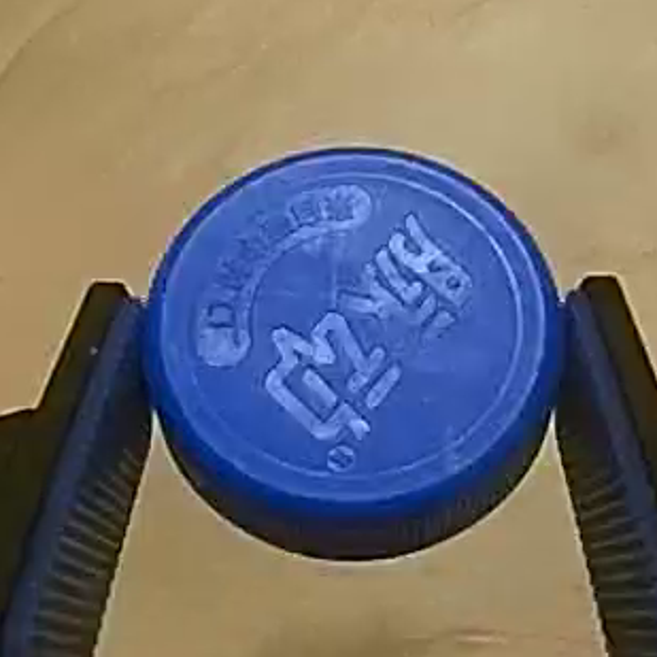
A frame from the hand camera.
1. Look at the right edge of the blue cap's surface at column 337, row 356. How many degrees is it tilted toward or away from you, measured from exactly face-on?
Toward by 1°
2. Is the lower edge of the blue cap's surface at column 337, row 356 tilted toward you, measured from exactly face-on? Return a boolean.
True
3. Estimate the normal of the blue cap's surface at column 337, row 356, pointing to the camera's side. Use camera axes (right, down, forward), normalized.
[-0.02, -0.45, -0.89]
